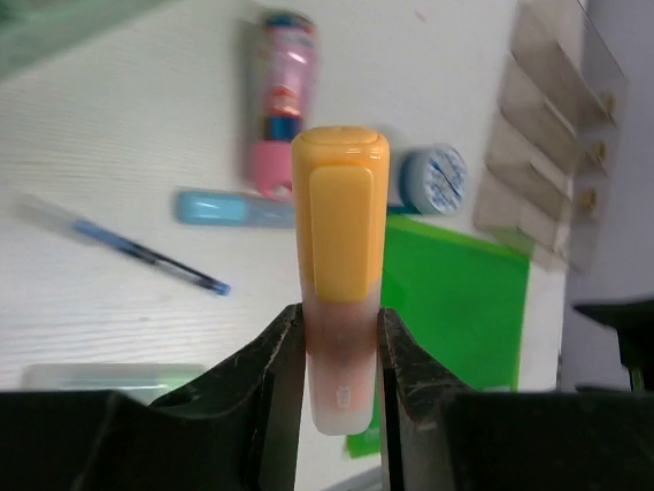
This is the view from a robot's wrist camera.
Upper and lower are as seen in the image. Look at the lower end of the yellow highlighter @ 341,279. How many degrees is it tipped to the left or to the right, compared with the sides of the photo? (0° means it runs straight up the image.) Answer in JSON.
{"direction": "right", "degrees": 1}
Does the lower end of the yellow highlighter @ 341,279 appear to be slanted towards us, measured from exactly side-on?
No.
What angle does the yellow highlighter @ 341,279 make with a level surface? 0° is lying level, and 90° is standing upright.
22 deg.
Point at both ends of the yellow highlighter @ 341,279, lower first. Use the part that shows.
344,434 and 337,127
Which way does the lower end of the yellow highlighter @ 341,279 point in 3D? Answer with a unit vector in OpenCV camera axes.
x=0.03, y=0.82, z=0.57
